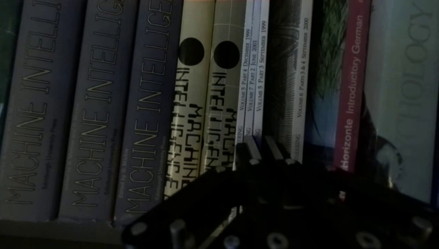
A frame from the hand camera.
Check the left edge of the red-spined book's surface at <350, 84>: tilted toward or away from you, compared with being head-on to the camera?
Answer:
toward
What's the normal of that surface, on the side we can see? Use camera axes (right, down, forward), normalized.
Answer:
(0.08, 0.01, -1.00)
